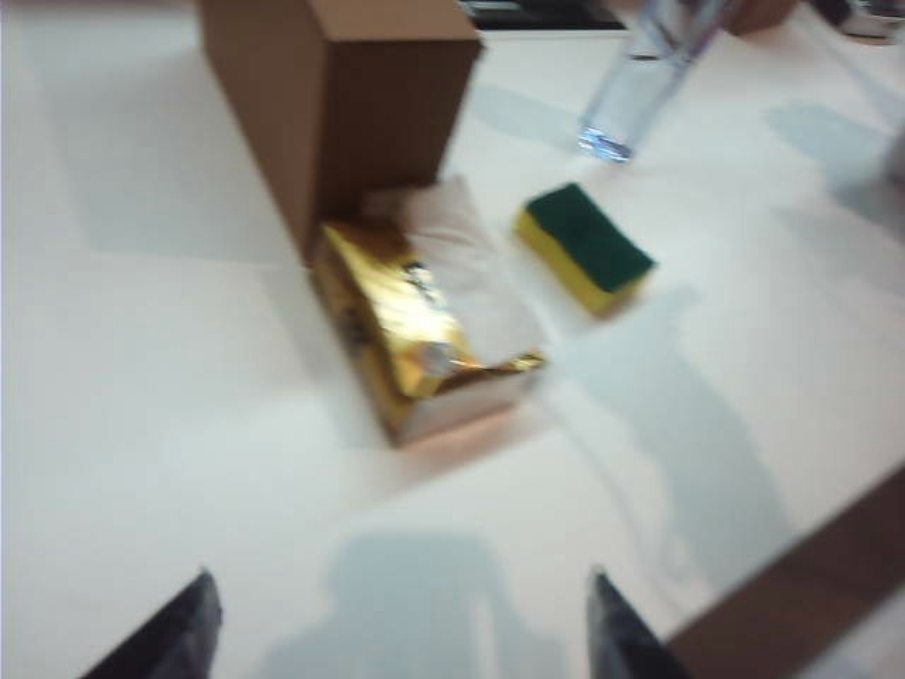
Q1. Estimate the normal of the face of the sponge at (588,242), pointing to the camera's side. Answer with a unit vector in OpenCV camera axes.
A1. (0.32, -0.53, -0.79)

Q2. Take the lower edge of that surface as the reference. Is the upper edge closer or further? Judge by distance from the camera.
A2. Further.

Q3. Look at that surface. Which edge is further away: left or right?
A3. Right.

